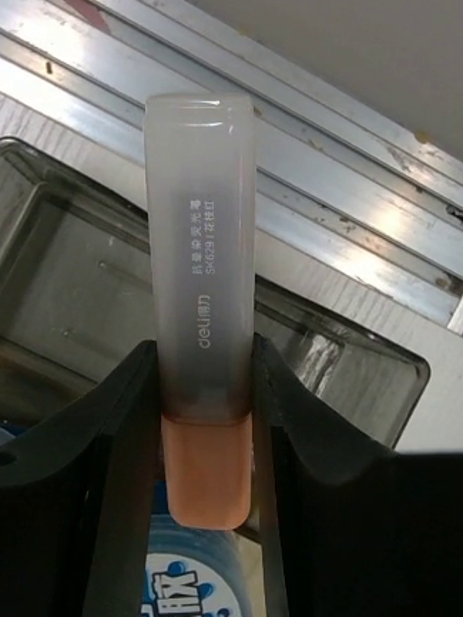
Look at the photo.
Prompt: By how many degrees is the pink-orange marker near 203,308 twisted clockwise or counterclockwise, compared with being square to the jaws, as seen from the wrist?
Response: 0°.

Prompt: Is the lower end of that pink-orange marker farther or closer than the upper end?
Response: Farther.

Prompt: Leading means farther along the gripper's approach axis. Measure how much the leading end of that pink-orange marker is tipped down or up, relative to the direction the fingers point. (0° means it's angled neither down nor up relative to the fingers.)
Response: Up by 65°.

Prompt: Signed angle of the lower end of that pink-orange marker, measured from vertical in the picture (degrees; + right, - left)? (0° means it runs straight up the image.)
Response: 2

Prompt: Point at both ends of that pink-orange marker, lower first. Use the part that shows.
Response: 210,528 and 197,94

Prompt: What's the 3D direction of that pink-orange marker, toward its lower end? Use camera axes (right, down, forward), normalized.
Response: x=0.01, y=0.88, z=0.47

